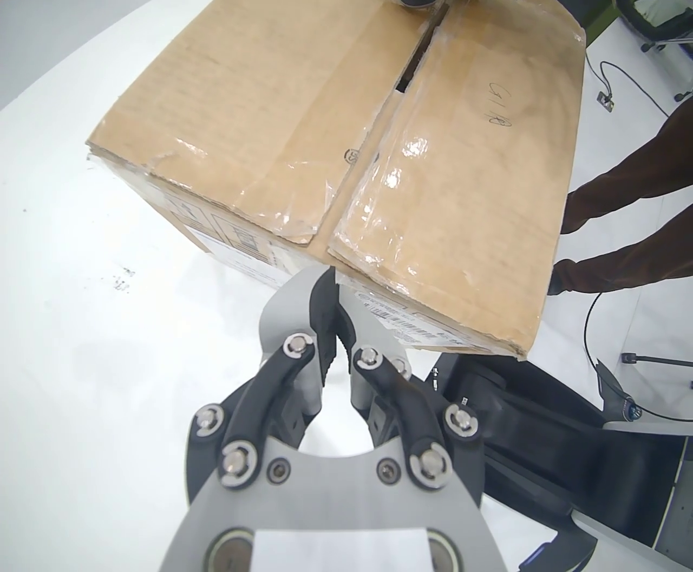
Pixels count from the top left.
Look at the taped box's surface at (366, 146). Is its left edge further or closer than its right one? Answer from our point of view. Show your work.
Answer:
Normal (right, down, forward): x=0.19, y=-0.14, z=-0.97
Result: Closer.
